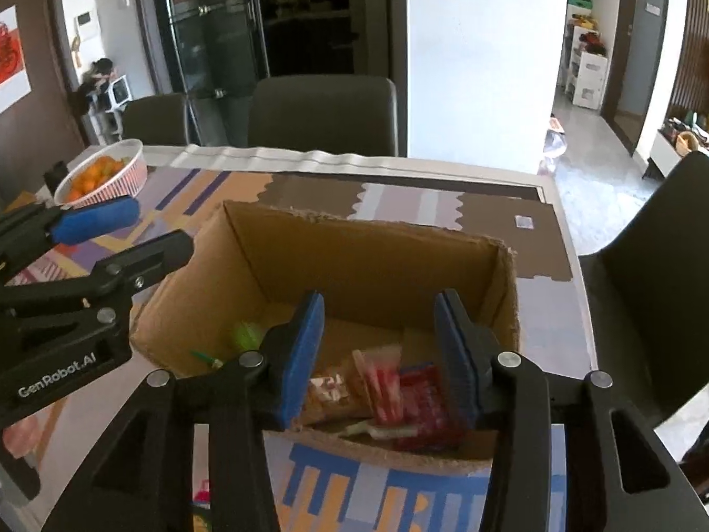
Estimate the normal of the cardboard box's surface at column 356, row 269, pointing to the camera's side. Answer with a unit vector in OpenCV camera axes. (-0.29, 0.74, -0.60)
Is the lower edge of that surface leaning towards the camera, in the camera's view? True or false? false
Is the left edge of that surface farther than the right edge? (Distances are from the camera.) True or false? true
